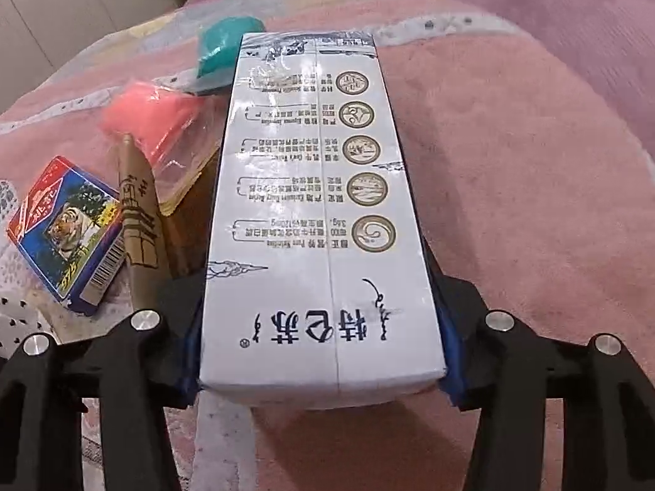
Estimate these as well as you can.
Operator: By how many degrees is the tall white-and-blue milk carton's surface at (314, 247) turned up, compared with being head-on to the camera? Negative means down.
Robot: 26
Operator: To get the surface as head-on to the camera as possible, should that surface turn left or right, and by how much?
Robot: turn it 2° left
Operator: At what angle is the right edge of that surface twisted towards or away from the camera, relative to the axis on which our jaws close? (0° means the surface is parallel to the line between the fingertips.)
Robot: 3° away from the camera
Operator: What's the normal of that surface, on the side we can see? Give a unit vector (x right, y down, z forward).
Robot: (0.05, -0.44, -0.89)
